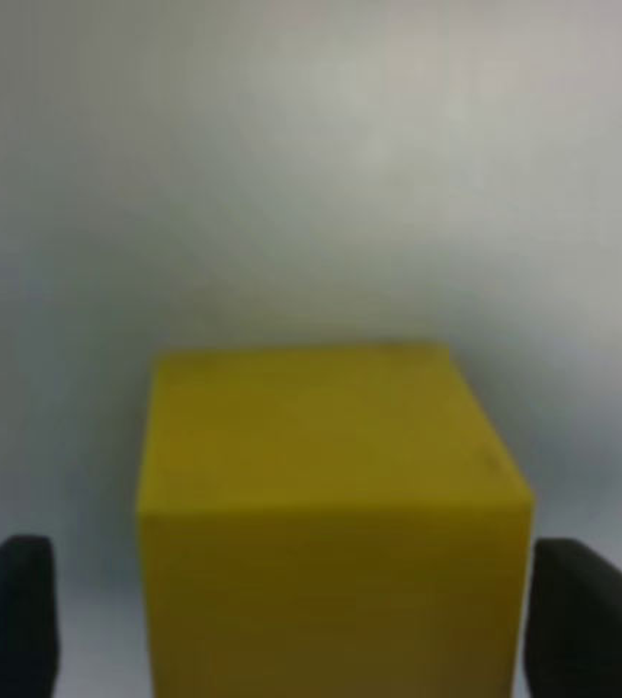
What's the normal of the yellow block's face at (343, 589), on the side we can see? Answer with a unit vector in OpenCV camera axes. [0.09, 0.37, -0.93]
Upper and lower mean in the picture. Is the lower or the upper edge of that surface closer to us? Upper.
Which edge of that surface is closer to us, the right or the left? Left.
